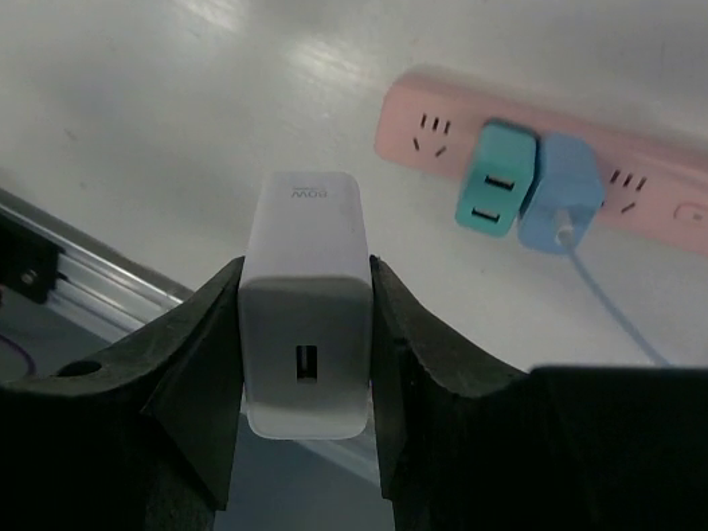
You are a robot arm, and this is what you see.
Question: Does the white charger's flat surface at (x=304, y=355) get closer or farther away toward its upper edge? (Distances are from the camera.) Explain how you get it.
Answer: Normal (right, down, forward): [0.09, 0.51, -0.86]
Result: Closer.

